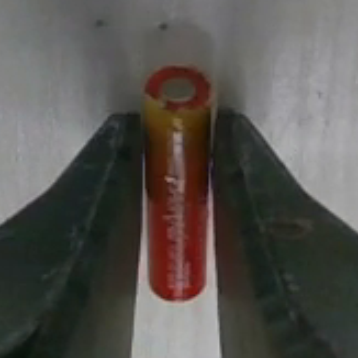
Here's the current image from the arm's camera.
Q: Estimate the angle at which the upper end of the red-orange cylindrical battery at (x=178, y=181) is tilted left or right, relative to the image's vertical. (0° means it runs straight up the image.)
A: 0°
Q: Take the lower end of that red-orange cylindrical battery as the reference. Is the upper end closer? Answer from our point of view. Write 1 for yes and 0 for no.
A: 1
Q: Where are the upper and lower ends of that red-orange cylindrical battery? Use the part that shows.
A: (x=179, y=66) and (x=178, y=299)
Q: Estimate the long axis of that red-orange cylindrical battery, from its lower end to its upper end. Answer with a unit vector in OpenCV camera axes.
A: (0.00, -0.78, -0.63)
